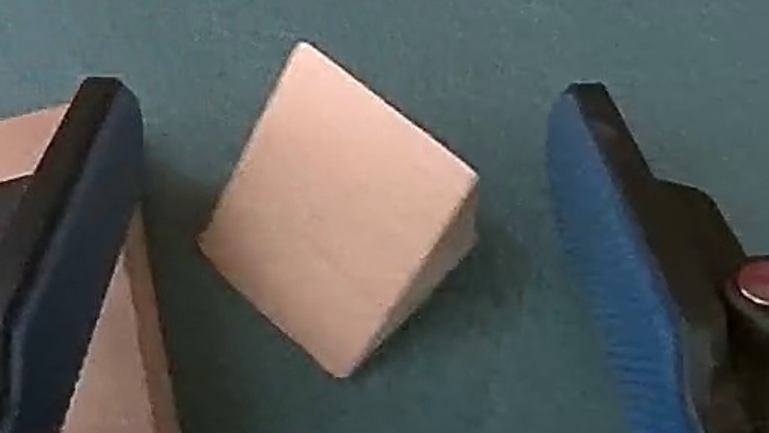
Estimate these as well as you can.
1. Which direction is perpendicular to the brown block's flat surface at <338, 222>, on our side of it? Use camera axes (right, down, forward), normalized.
x=-0.49, y=0.27, z=-0.83
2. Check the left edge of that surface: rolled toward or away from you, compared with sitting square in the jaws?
away
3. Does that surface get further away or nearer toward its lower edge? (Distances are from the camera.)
further away
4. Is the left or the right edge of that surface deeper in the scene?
left
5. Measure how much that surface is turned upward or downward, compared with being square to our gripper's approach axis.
19 deg up
